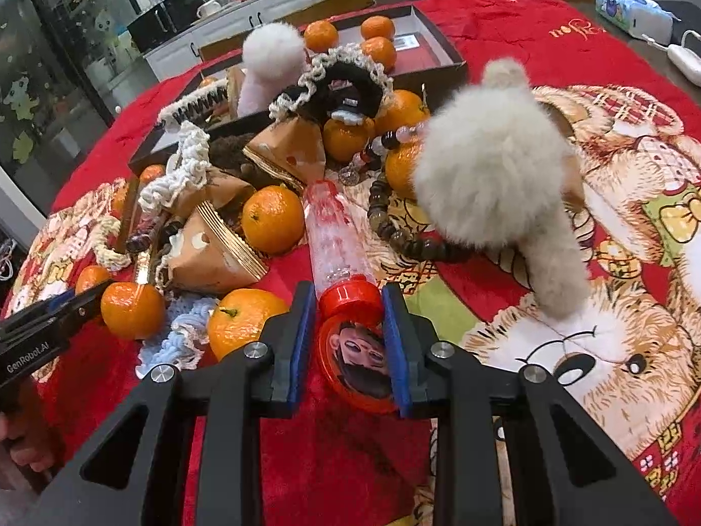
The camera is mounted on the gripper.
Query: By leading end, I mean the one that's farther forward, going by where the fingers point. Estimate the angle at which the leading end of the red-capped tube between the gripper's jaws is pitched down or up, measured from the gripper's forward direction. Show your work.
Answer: Ends: upper [322, 180]; lower [370, 416]
Axis, lower to upper (right, down, forward): (-0.16, -0.67, 0.73)
Fingers: (-0.01, -0.41, 0.91)
Result: Up by 18°
